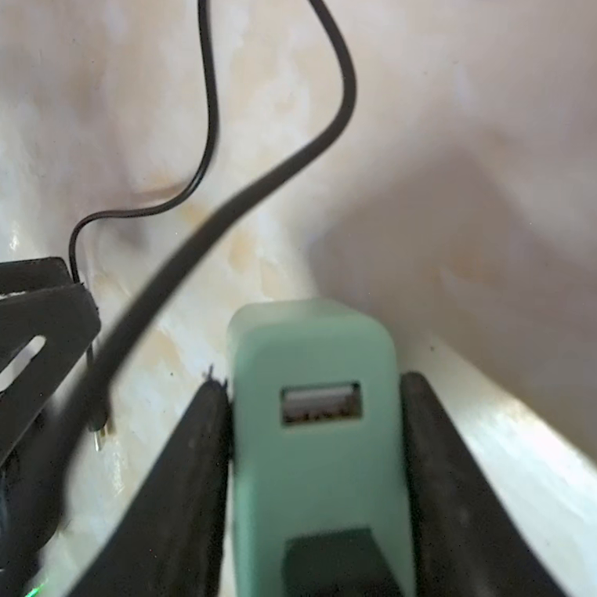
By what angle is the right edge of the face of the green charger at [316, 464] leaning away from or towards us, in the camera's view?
away from us by 4 deg
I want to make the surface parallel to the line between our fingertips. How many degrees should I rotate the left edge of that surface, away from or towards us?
turn it away from us by 3 deg
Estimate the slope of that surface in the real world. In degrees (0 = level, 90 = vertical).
46 deg
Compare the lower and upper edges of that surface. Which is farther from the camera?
the lower edge
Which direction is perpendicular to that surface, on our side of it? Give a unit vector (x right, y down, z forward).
(0.03, 0.19, -0.98)
